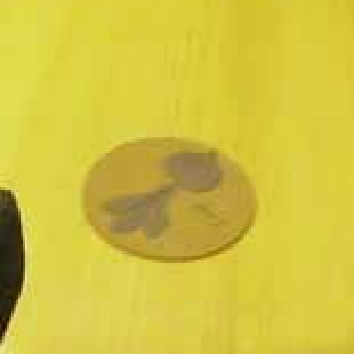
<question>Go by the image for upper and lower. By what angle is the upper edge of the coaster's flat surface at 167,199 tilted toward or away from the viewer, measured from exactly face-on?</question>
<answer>33° away</answer>
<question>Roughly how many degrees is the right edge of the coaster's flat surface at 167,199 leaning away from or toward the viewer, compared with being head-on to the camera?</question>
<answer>4° away</answer>
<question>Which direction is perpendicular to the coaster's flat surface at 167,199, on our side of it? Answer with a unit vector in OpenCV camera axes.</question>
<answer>[0.07, -0.57, -0.82]</answer>
